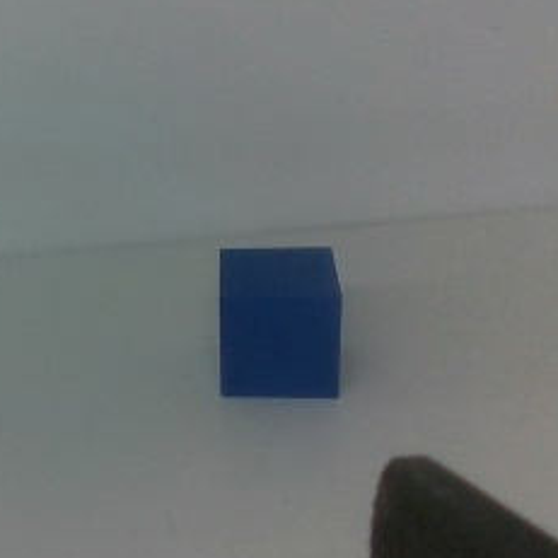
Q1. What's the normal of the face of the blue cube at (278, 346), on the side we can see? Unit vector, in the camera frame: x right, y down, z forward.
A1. (-0.05, 0.52, -0.86)

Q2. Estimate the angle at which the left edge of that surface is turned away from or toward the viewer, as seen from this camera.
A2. Away from the viewer by 3 degrees.

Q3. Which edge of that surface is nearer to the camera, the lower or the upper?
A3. The upper edge.

